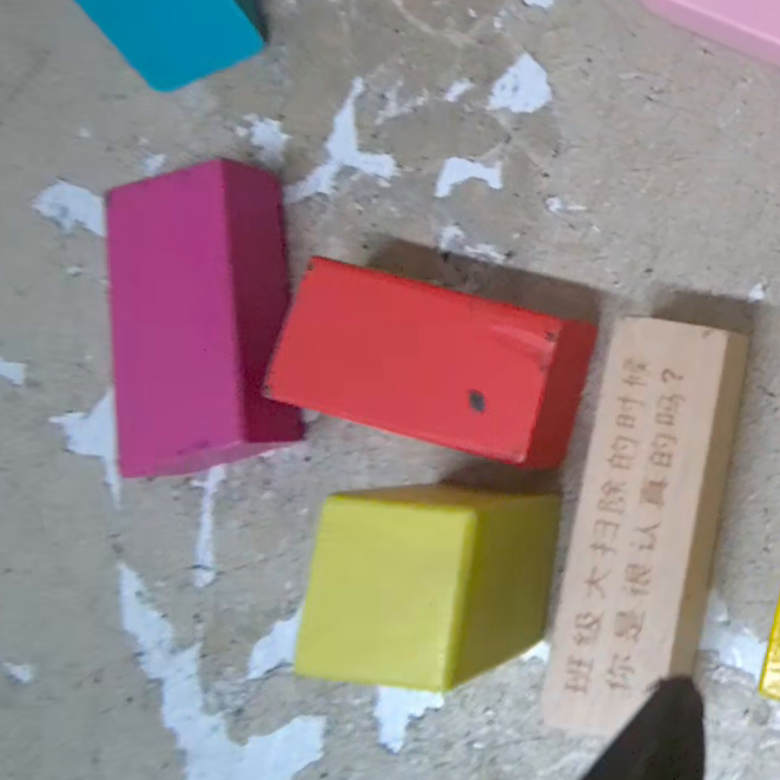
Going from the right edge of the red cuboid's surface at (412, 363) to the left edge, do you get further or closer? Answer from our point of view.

further

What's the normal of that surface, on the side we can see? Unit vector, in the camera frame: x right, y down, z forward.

[-0.61, -0.06, -0.79]

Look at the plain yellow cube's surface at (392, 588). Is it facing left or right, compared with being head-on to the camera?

left

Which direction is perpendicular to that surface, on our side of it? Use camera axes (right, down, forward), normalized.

[-0.61, -0.04, -0.79]

